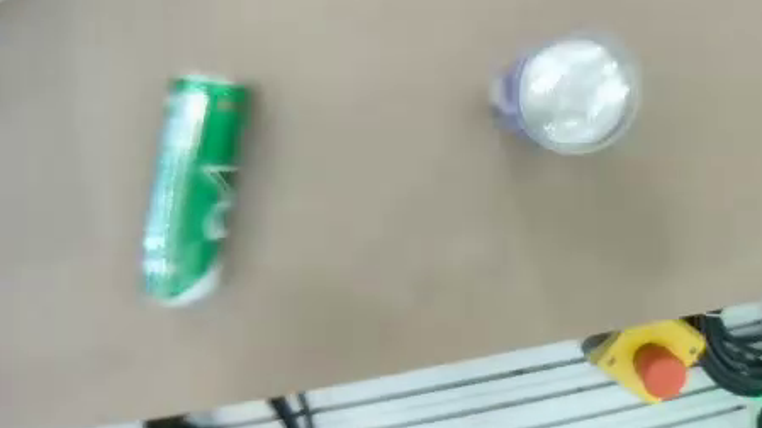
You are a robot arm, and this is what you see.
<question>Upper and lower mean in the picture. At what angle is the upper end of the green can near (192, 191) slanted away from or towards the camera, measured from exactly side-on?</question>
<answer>11° towards</answer>
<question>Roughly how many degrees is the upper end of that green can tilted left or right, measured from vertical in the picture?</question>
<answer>7° right</answer>
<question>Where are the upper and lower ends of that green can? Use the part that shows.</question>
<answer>(210, 77) and (181, 306)</answer>
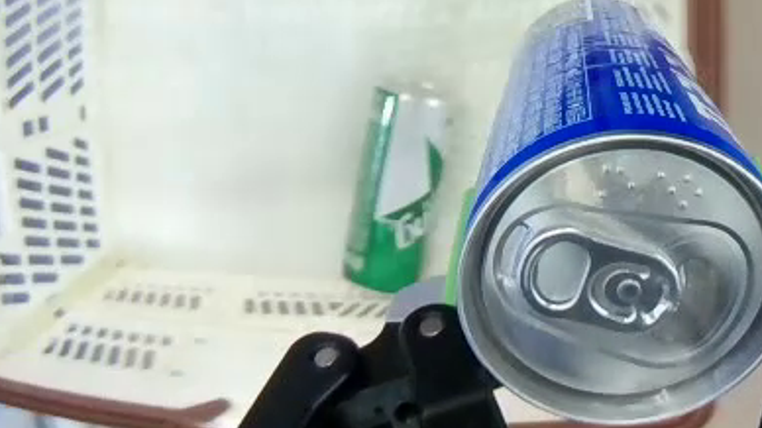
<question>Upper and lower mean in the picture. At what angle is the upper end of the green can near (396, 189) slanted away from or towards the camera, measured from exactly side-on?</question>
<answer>16° towards</answer>
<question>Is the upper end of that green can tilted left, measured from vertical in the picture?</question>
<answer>Nope</answer>
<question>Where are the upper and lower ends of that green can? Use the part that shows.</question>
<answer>(420, 89) and (375, 290)</answer>
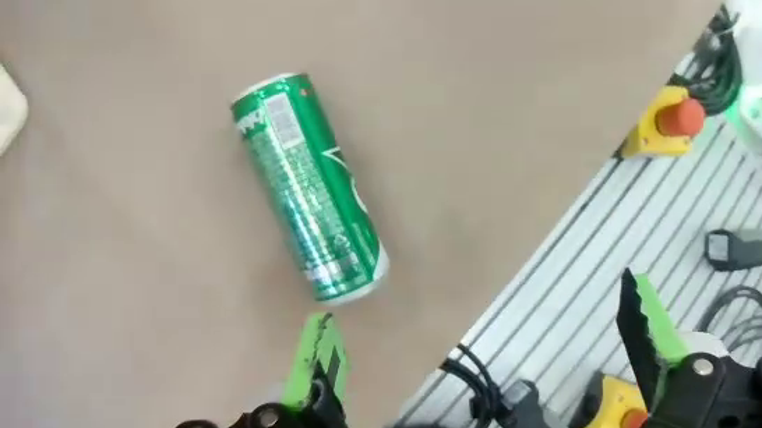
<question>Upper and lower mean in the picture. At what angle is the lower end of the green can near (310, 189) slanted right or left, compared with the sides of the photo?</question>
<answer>25° right</answer>
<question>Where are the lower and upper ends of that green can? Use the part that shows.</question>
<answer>(362, 296) and (262, 81)</answer>
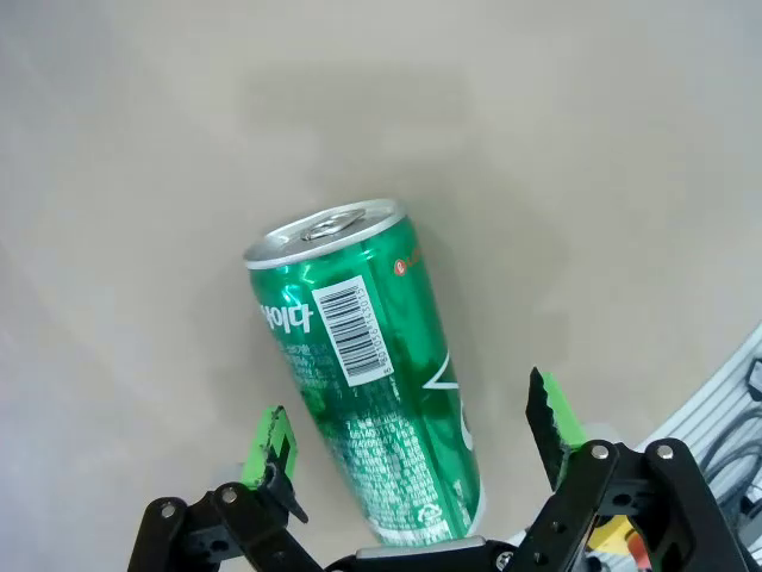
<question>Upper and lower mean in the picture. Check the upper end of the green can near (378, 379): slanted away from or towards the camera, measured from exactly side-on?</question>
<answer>Towards</answer>
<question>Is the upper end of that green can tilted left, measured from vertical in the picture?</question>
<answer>Yep</answer>
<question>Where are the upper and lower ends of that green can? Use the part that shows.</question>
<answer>(315, 214) and (445, 543)</answer>
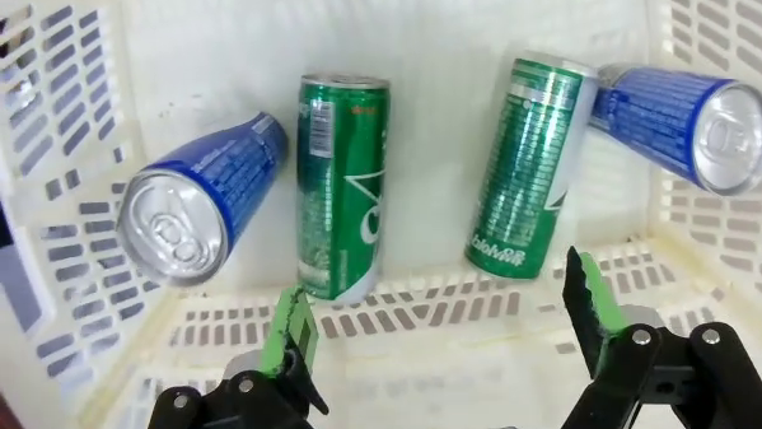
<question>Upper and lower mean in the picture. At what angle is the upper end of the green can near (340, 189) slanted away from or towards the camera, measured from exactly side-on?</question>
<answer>22° towards</answer>
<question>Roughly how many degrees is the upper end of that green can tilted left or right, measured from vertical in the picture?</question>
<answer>3° right</answer>
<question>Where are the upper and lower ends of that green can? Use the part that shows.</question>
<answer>(347, 75) and (335, 303)</answer>
